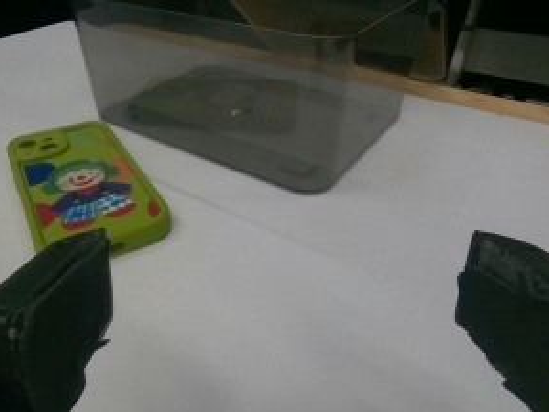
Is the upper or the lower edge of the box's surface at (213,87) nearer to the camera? Upper
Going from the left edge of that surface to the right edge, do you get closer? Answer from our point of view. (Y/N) Y
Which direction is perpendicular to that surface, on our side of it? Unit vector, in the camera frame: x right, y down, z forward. [-0.52, 0.50, -0.69]
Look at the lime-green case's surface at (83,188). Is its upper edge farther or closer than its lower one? Farther
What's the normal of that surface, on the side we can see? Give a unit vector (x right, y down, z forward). [0.04, -0.80, -0.60]
